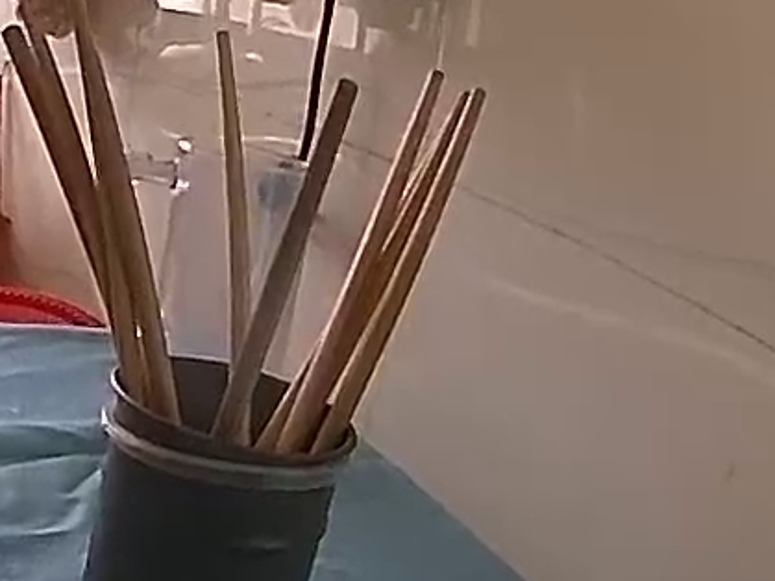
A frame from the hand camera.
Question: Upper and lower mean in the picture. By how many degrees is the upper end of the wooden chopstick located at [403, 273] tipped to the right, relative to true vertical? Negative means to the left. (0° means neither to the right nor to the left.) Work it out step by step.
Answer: Ends: upper [476, 87]; lower [320, 458]
Axis, lower to upper (right, down, forward): (0.42, -0.87, 0.25)
Up: (0.26, -0.95, -0.18)
Result: 11

